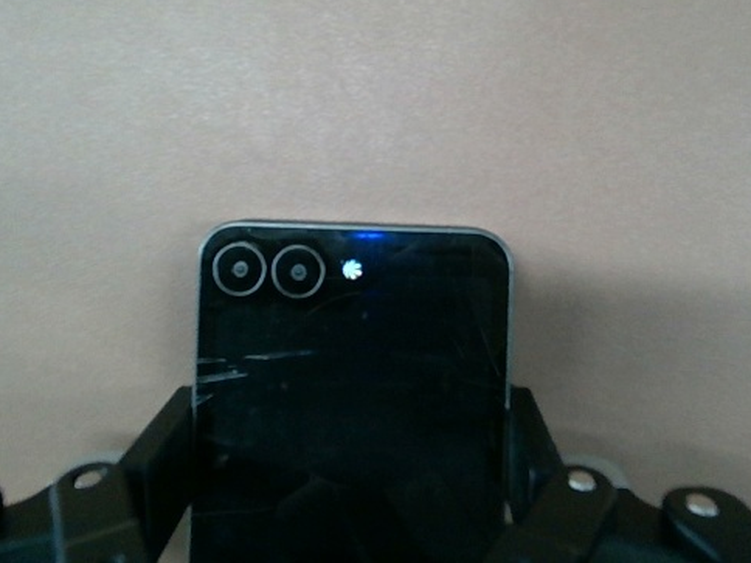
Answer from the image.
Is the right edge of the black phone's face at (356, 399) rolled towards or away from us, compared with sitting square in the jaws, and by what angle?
1 deg away
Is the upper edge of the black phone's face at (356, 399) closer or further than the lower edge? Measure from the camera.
Closer
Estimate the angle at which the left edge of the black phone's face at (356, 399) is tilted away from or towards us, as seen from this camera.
2 deg away
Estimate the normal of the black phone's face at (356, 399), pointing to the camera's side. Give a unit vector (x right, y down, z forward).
x=-0.01, y=0.12, z=-0.99
